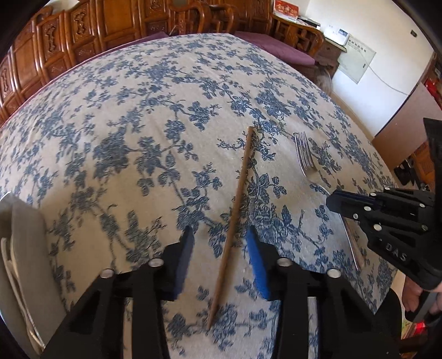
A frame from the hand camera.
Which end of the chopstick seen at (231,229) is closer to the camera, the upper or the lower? Lower.
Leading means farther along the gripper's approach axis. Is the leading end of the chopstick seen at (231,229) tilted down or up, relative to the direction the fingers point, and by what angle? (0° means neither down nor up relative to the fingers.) 48 degrees up.
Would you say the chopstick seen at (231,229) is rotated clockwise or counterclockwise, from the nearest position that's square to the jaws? Clockwise.
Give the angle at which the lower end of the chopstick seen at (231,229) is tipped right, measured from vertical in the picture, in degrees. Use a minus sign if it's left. -12
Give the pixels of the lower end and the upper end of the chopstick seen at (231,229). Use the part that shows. (207,328) and (251,126)
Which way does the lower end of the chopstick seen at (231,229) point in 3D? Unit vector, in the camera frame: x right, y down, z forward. x=-0.22, y=0.85, z=-0.48
